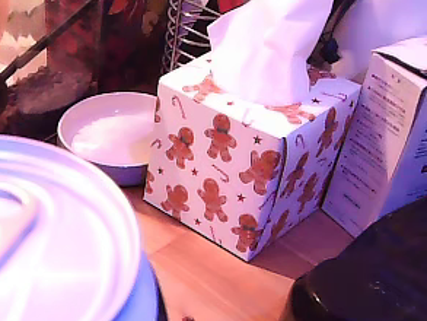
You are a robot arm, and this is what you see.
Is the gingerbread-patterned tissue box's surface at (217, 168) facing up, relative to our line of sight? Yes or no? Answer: no
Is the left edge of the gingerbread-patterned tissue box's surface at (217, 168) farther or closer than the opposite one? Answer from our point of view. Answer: farther
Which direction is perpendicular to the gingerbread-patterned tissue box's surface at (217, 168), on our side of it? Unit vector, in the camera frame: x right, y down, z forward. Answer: x=-0.60, y=0.41, z=-0.68
